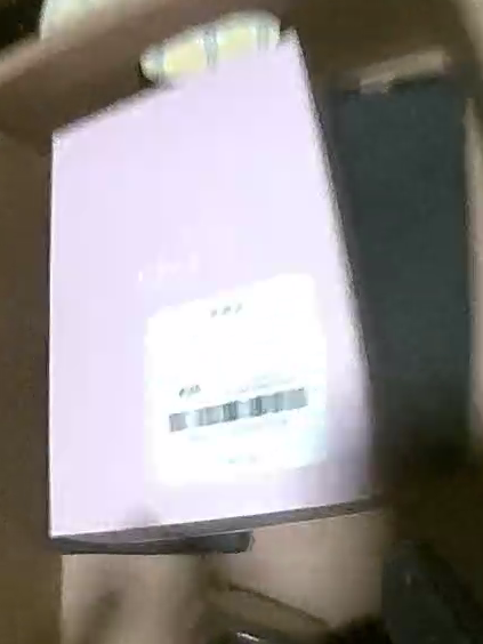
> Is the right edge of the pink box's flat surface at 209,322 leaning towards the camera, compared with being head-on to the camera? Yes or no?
Yes
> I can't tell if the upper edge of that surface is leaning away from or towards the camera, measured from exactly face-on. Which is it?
Away
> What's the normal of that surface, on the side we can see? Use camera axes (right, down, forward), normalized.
x=-0.40, y=-0.31, z=-0.86
